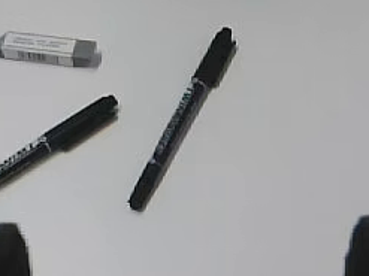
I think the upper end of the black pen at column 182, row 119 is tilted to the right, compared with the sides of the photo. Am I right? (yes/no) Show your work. Ends: upper column 232, row 30; lower column 132, row 208
Result: Yes
